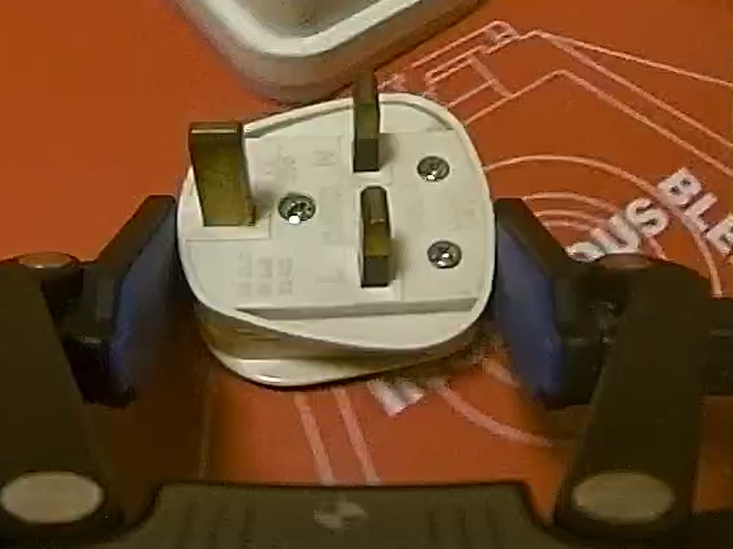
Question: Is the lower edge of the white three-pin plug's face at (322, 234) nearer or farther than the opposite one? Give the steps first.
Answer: Normal (right, down, forward): x=0.00, y=-0.34, z=-0.94
Result: nearer

